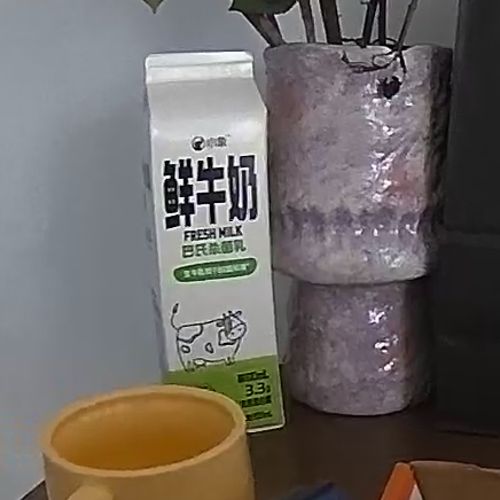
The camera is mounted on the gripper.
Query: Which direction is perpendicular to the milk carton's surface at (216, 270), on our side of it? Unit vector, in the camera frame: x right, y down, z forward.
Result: (0.23, 0.17, -0.96)
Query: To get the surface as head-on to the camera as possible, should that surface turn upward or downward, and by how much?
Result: Turn it 11 degrees upward
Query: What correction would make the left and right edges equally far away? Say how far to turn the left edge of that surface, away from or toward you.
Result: Turn it 11 degrees away from me
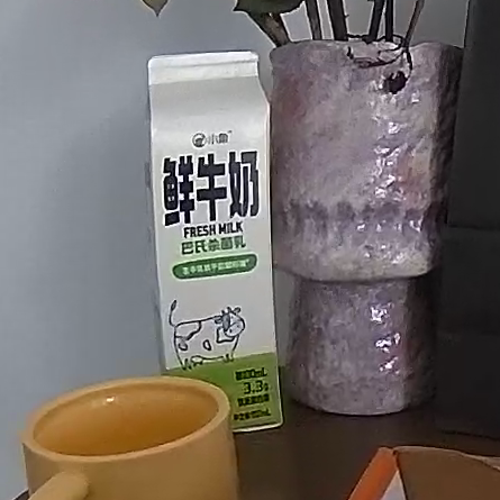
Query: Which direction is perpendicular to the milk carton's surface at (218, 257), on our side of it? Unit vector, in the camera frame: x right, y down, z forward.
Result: (0.19, 0.14, -0.97)
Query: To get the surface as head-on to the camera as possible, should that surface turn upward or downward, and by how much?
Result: Turn it 9 degrees upward
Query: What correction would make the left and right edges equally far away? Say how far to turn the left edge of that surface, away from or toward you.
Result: Turn it 9 degrees away from me
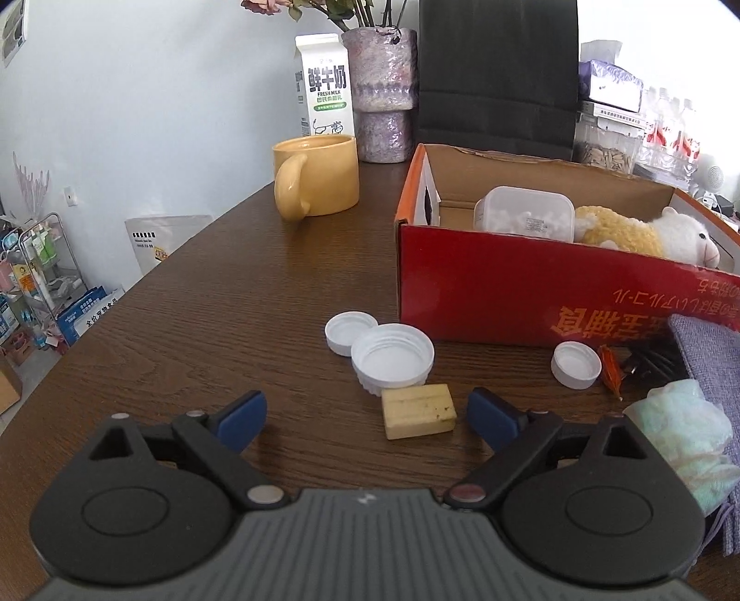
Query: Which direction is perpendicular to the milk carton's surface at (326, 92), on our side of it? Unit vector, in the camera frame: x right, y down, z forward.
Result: (0.37, 0.51, -0.78)
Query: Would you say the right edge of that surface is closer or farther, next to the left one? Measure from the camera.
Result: Farther
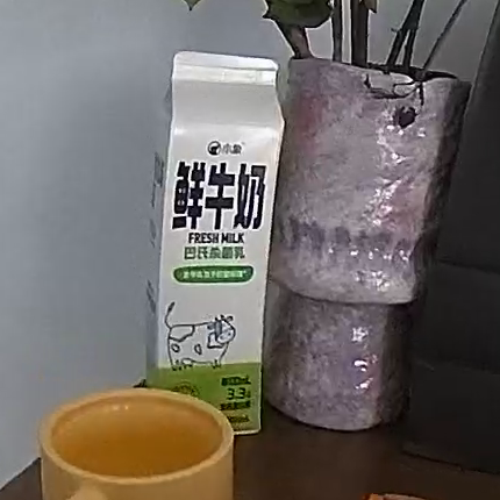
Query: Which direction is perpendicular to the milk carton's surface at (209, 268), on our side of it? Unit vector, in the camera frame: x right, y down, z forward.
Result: (0.22, 0.24, -0.95)
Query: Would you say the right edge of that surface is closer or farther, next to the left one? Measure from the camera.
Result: Farther
